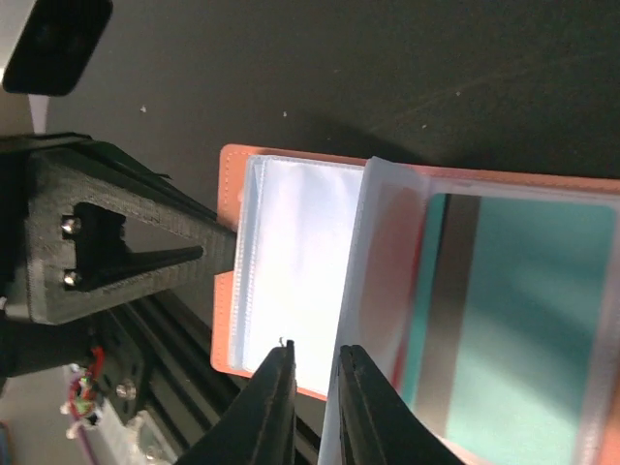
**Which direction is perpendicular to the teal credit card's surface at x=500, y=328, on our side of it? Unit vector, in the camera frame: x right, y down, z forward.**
(-0.64, -0.01, -0.77)

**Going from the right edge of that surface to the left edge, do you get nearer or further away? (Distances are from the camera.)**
further away

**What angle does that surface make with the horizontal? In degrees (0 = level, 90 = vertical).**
0 degrees

